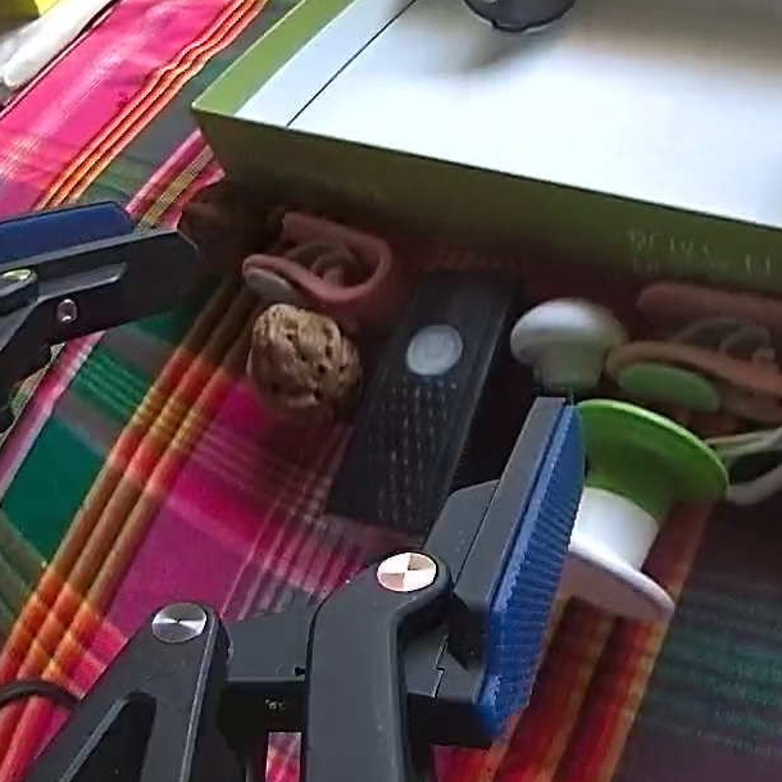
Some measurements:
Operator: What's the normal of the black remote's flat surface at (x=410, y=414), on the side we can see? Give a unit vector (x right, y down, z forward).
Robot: [-0.37, -0.53, -0.76]
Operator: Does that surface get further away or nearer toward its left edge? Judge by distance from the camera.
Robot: Further away.
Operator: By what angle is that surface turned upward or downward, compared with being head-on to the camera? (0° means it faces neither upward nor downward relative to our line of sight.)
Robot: Up by 33 deg.
